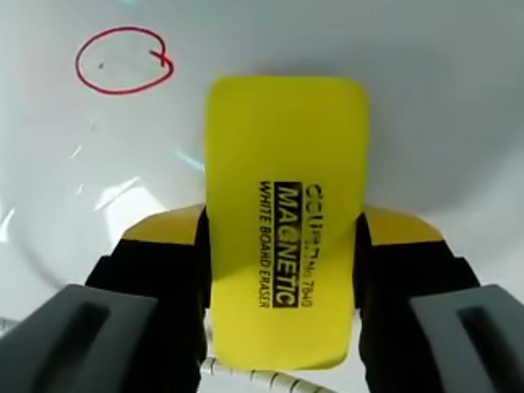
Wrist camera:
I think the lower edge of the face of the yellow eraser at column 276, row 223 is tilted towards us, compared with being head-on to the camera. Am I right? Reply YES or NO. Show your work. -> Normal (right, down, forward): x=-0.05, y=0.22, z=-0.97
Result: NO
